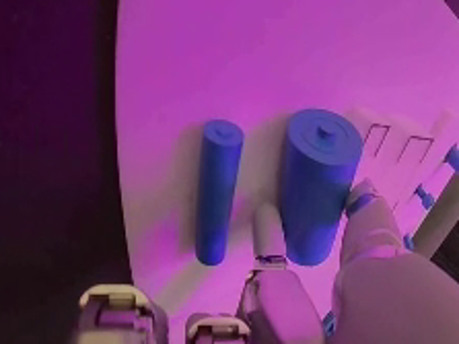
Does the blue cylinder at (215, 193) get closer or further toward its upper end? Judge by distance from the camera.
Closer.
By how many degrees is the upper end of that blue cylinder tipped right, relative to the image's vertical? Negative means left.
8
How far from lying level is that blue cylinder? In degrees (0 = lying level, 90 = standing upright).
2 deg.
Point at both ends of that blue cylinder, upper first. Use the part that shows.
(226, 121) and (207, 265)
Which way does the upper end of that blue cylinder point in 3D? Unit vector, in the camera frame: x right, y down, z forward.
[0.17, -0.82, -0.55]
